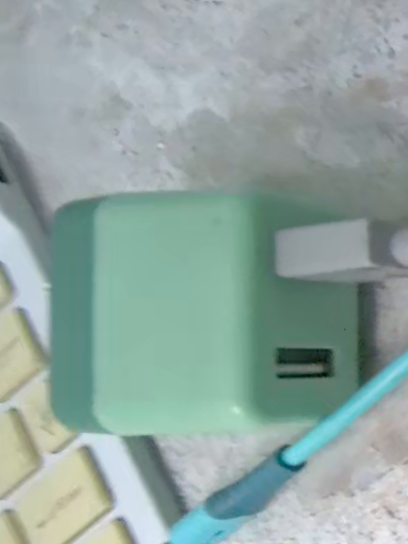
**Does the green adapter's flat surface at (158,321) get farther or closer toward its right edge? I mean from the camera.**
closer

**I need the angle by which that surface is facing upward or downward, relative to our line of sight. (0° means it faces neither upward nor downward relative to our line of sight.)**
upward by 4°

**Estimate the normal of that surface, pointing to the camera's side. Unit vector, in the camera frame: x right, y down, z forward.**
(-0.77, -0.09, -0.63)

